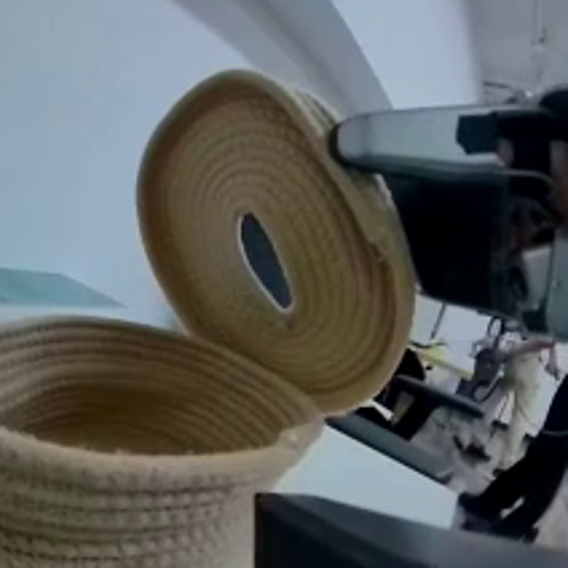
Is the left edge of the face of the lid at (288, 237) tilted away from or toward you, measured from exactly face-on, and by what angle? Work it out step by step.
Normal (right, down, forward): x=-0.49, y=0.36, z=-0.80
Result: 29 degrees away
